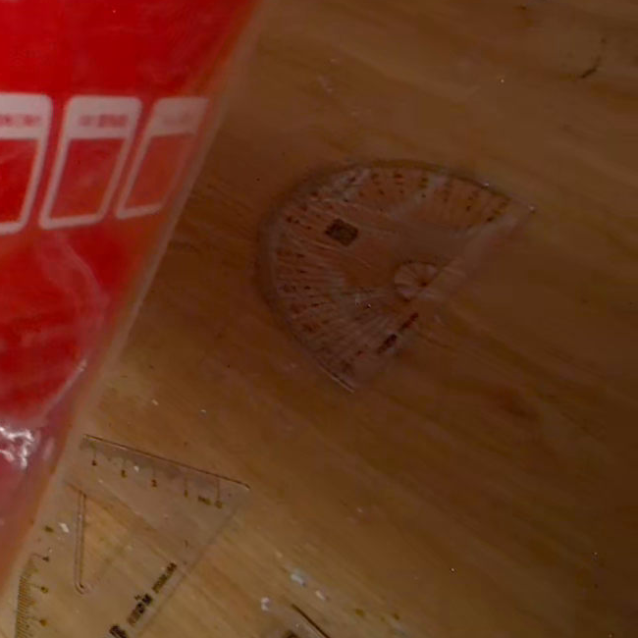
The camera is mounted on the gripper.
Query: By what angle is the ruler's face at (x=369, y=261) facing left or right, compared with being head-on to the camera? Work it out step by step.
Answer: Normal (right, down, forward): [0.28, -0.27, -0.92]
Result: right by 19 deg
